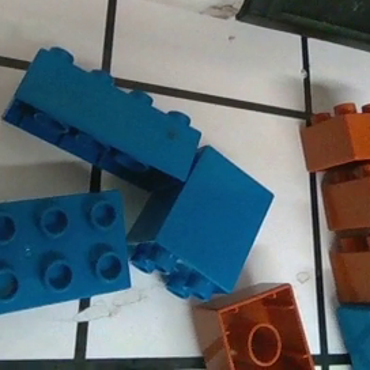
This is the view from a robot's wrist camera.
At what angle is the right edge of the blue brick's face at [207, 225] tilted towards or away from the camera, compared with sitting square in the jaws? away by 25 degrees
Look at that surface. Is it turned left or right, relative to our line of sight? right
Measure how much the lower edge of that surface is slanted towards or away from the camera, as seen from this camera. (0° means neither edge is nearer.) towards by 5 degrees
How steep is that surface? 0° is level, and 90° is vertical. 1 degree
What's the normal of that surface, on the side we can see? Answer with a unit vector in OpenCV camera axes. (0.42, -0.14, -0.90)
